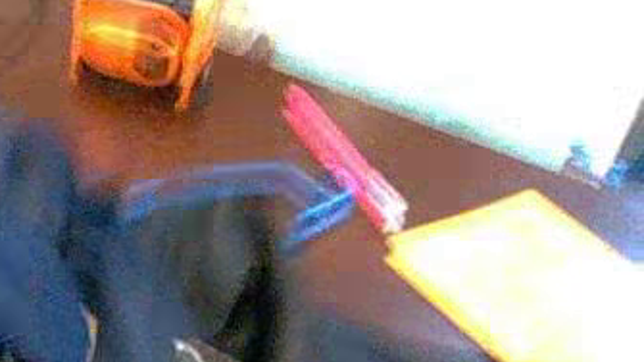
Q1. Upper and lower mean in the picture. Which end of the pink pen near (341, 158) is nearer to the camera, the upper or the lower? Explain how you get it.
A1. Ends: upper (282, 91); lower (402, 228)
Axis, lower to upper (right, down, forward): [-0.49, -0.62, 0.61]
Result: The lower end

